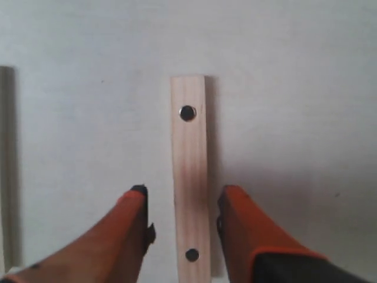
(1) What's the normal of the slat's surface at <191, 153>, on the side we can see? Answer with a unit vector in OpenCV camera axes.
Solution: x=0.00, y=0.14, z=-0.99
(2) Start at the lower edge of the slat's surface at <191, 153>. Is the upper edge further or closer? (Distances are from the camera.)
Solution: closer
